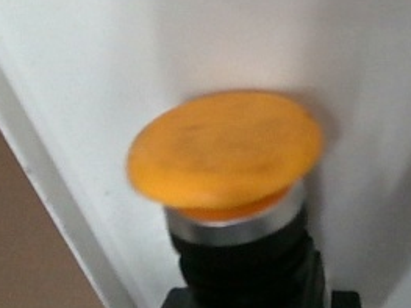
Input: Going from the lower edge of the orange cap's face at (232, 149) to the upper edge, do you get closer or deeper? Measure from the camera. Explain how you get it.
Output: Normal (right, down, forward): (-0.13, -0.70, -0.70)
Result: deeper
